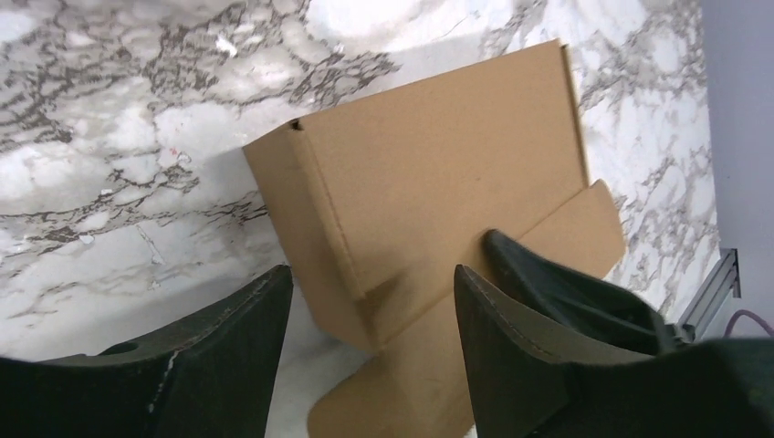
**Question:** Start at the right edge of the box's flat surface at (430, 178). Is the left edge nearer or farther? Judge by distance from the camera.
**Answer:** nearer

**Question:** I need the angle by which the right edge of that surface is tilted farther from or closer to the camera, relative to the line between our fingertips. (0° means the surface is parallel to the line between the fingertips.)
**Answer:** 36 deg farther

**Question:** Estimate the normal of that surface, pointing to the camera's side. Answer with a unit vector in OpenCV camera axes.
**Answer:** [0.59, 0.00, -0.80]

